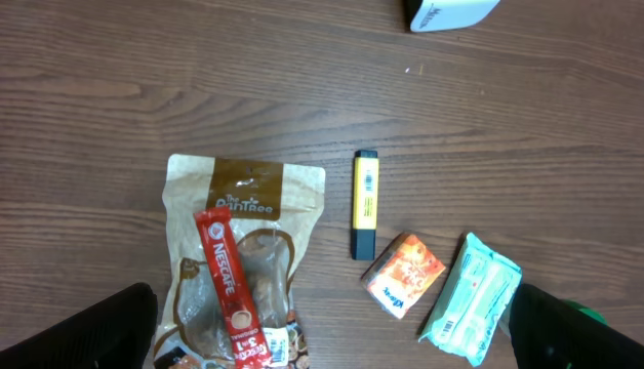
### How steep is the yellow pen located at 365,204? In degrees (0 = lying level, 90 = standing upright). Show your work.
Ends: lower 362,260; upper 367,150
Axis, upper to lower (right, down, forward): x=-0.04, y=1.00, z=-0.03
Up: x=0.15, y=0.00, z=-0.99
Result: 1°

